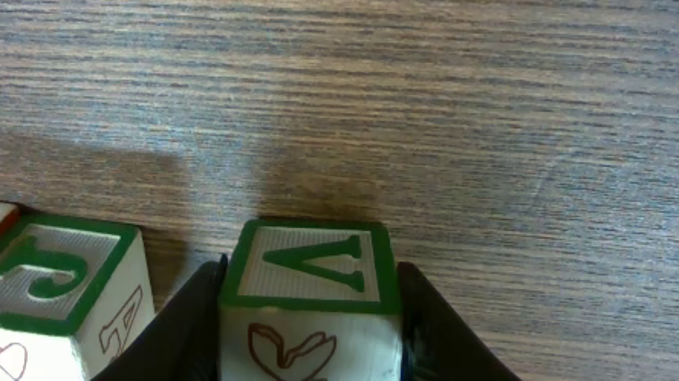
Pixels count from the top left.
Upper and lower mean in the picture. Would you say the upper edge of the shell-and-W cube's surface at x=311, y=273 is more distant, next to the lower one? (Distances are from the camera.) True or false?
true
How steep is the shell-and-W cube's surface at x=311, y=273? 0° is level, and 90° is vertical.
80 degrees
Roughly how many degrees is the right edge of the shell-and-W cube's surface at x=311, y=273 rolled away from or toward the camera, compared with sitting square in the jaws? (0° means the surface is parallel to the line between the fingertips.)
0 degrees
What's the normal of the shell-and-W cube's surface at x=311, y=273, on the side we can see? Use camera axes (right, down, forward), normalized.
[0.03, -0.90, -0.44]
